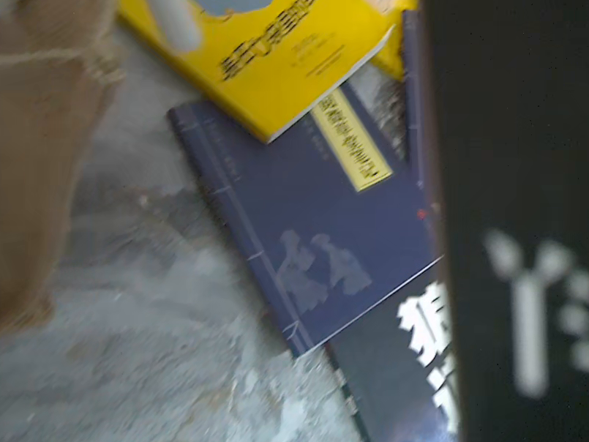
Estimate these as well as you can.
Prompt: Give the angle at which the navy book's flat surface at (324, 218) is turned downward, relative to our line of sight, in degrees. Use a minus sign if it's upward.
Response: -25

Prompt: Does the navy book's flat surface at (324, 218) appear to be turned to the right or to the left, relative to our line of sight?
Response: Right.

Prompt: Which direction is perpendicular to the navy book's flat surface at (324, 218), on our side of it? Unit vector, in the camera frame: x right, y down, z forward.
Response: (0.17, -0.41, -0.90)

